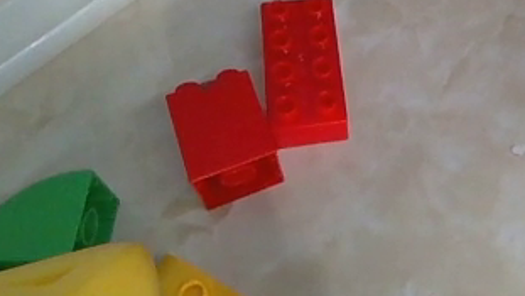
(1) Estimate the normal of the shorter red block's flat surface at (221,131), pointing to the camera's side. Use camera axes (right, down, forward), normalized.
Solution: x=-0.13, y=-0.41, z=-0.90
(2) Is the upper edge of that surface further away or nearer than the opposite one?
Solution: Further away
